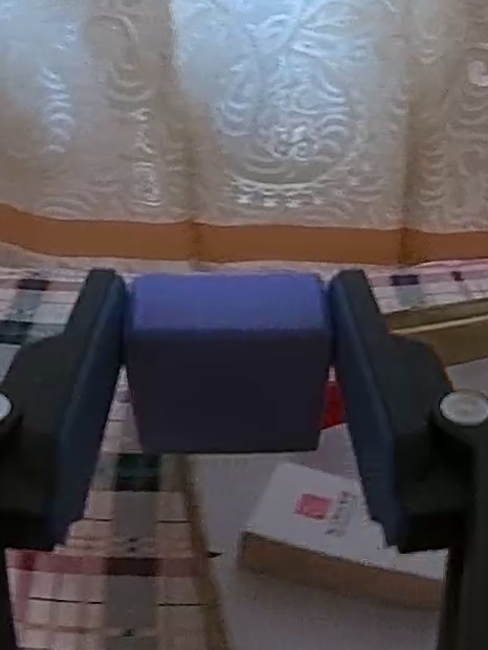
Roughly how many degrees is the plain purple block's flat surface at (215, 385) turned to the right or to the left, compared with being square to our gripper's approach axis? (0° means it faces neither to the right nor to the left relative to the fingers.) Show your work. Normal (right, down, forward): (-0.01, 0.67, -0.75)
Fingers: (-0.04, -0.54, 0.84)
Result: left by 3 degrees
